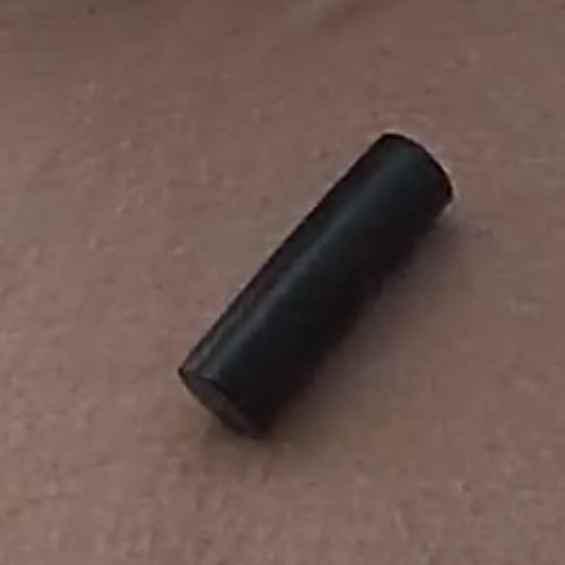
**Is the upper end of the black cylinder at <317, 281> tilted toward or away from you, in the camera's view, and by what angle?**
18° away

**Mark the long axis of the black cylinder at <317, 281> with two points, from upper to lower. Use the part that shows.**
<428, 154> and <210, 411>

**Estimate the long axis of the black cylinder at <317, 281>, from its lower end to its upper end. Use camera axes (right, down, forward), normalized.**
(0.63, -0.72, 0.28)

